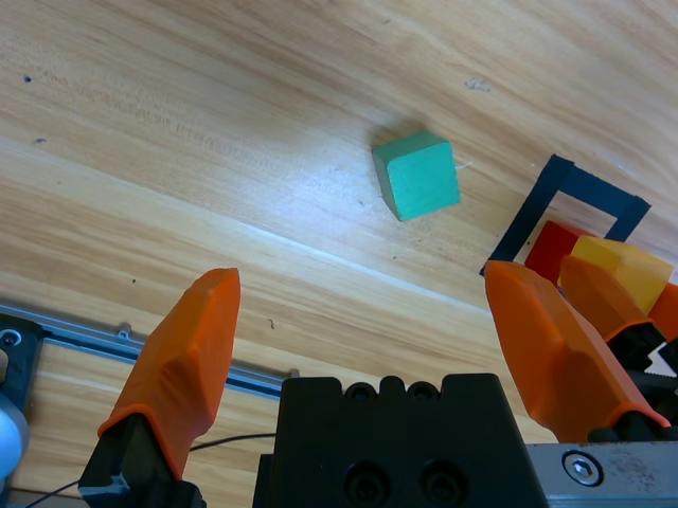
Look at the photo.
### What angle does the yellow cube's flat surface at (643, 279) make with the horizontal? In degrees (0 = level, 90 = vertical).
3°

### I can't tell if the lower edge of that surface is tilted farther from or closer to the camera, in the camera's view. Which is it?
farther

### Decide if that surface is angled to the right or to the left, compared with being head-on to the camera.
right

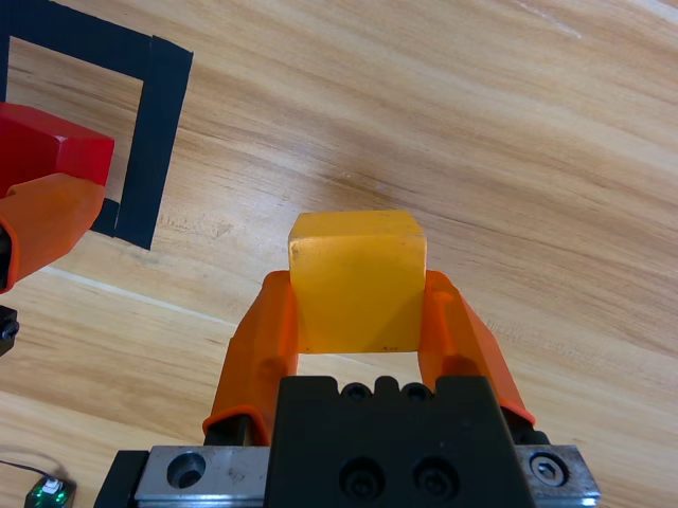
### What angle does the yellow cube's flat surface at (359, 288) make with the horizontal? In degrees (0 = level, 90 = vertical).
5°

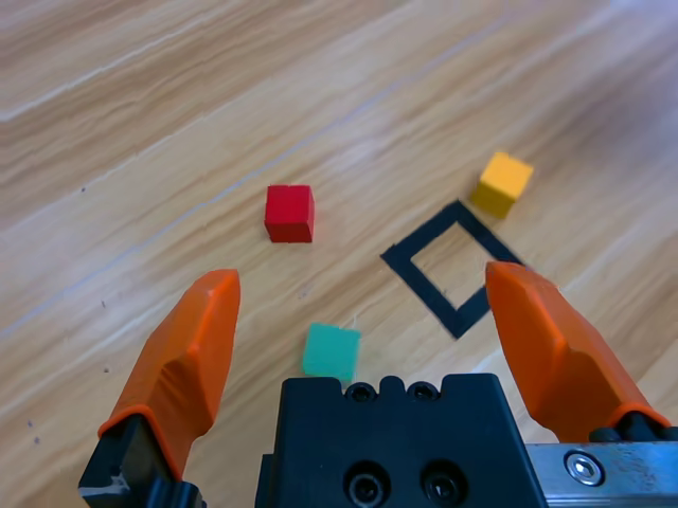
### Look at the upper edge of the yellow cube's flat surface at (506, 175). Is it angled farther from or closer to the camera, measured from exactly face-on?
farther

